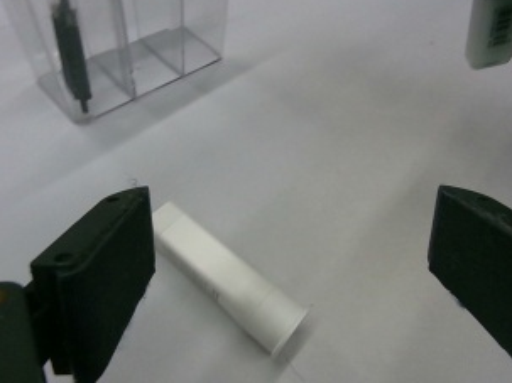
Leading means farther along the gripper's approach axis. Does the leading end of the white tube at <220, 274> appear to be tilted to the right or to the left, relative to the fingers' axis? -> Left.
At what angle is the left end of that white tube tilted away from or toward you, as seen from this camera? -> 13 degrees away.
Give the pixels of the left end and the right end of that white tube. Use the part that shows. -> <154, 213> and <289, 338>
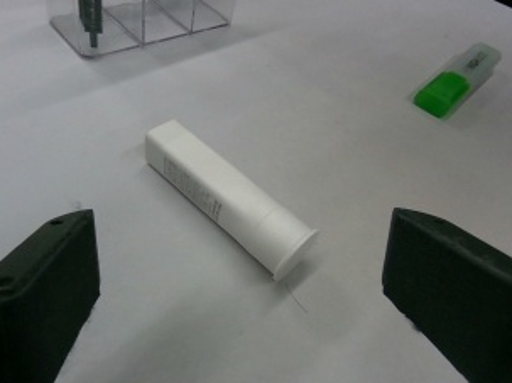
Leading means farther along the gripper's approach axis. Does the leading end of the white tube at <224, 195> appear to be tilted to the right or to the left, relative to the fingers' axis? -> Left.
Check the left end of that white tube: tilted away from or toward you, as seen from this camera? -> Away.
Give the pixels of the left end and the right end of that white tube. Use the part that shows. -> <147, 132> and <301, 259>
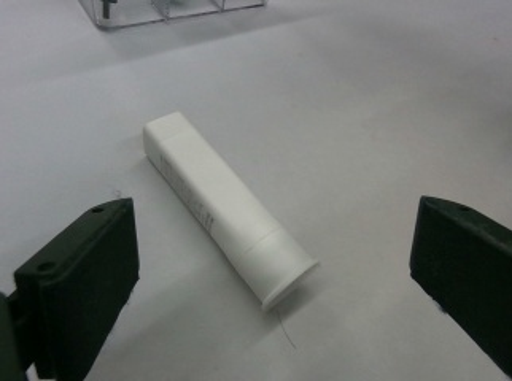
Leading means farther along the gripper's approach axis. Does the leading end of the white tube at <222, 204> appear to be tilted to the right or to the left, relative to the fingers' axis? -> Left.
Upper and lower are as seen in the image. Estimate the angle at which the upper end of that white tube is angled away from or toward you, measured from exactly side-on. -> 23 degrees away.
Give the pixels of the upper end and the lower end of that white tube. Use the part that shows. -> <152, 120> and <293, 289>
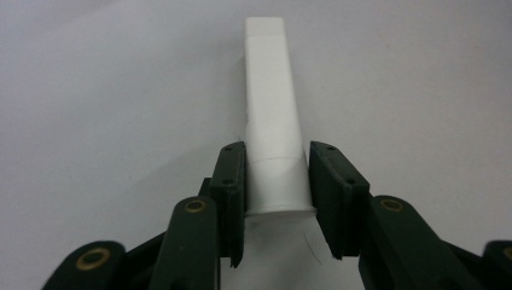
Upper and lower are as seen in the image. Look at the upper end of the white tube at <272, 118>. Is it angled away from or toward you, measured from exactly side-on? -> Away.
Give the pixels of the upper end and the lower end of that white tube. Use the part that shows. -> <263, 15> and <281, 214>
